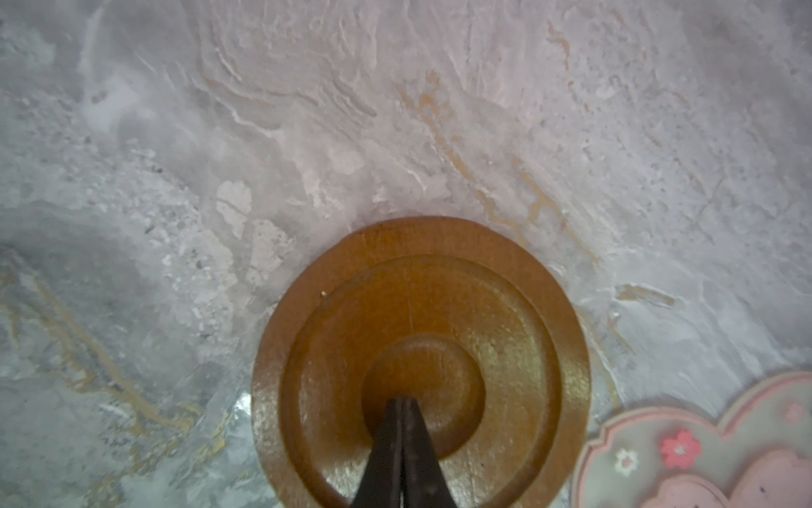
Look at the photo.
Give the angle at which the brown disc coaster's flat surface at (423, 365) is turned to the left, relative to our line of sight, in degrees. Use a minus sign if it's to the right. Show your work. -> Normal (right, down, forward): [0.09, 0.04, -1.00]
Result: -9
